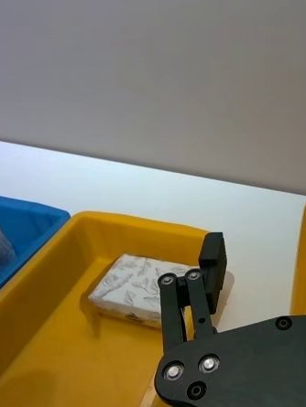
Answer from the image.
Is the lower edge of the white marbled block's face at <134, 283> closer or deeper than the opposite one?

Closer

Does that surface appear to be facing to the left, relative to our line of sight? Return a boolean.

True

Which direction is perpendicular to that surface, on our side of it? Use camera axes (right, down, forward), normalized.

[-0.14, -0.77, -0.63]

